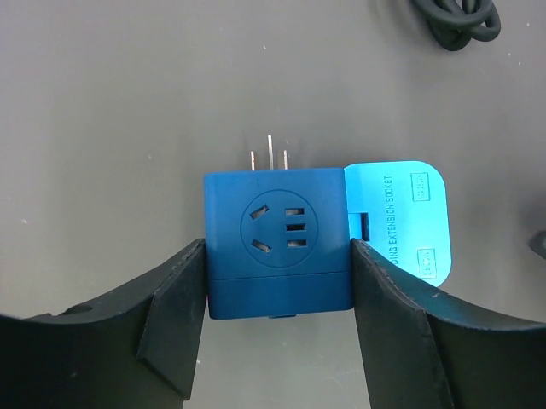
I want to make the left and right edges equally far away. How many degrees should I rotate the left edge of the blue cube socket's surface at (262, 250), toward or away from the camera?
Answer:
Turn it away from the camera by 1°.
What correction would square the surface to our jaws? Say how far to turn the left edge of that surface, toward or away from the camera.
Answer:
Turn it away from the camera by 4°.
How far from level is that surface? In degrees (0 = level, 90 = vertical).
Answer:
1°.
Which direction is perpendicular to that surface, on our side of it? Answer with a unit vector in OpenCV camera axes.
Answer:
[0.04, -0.09, -0.99]
